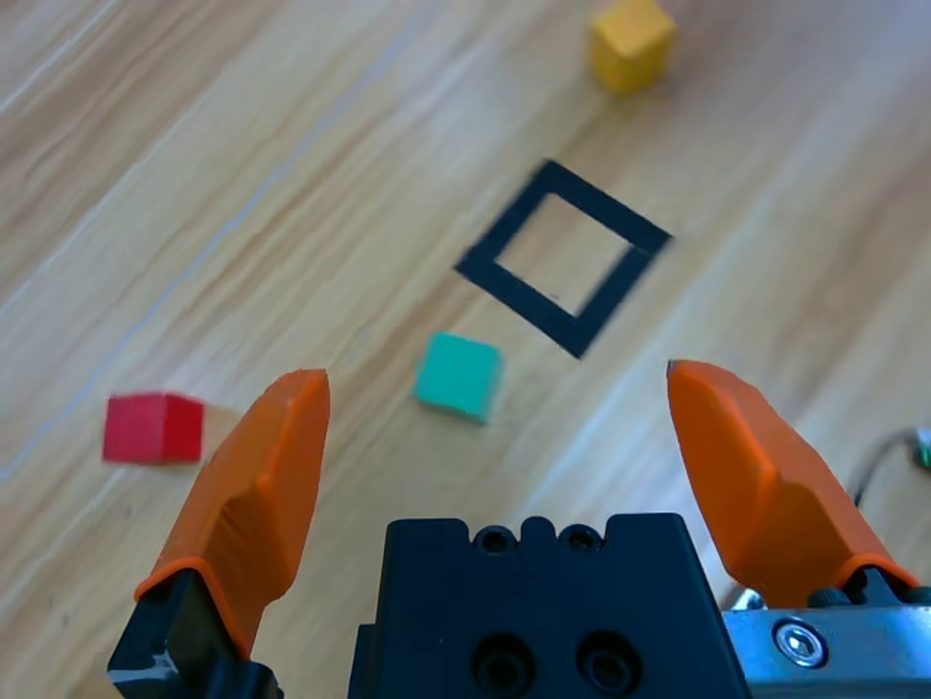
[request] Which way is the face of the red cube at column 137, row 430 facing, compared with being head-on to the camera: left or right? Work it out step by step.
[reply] Normal (right, down, forward): (-0.16, -0.21, -0.96)
Result: left
